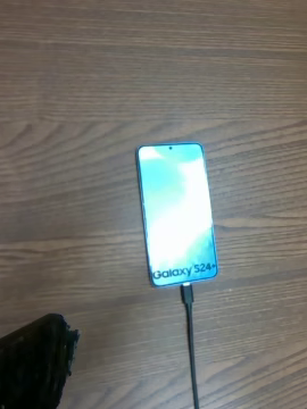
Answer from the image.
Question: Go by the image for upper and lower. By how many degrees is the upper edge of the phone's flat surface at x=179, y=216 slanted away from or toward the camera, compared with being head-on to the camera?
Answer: 4° away from the camera.

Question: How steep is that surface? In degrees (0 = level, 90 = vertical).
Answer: 0°.

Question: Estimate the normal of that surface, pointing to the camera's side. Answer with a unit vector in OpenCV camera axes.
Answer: [0.07, -0.10, -0.99]

